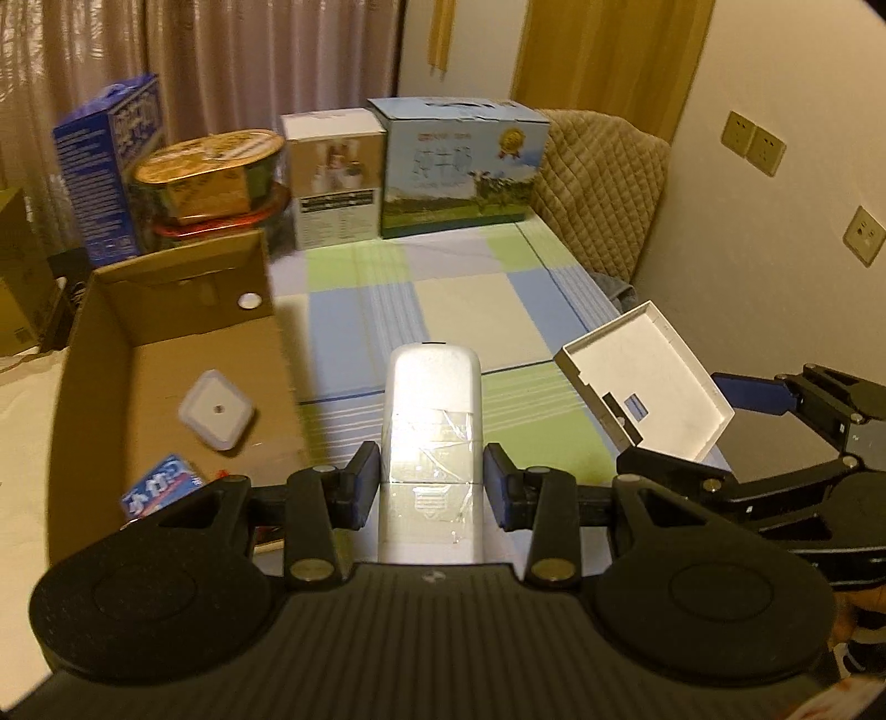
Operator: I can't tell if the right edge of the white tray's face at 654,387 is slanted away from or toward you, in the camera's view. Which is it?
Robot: away
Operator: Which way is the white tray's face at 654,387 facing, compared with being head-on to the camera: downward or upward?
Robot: up
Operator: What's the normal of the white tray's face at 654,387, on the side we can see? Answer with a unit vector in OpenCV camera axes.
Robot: [0.27, -0.52, -0.81]
